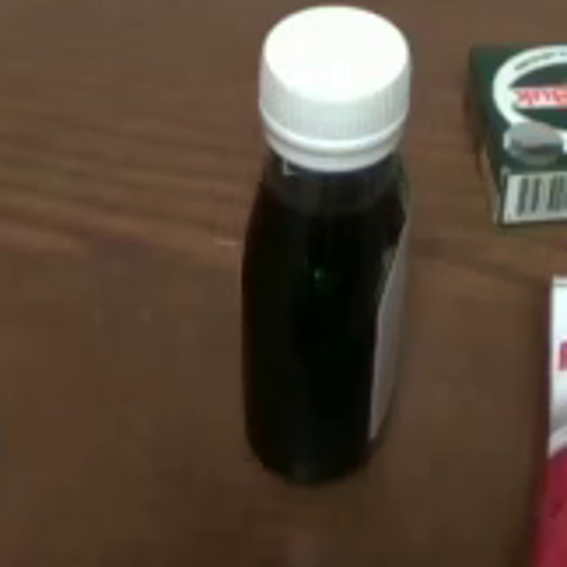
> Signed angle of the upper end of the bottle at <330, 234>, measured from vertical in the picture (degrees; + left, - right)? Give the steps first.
Ends: upper <339, 7>; lower <319, 481>
Result: -2
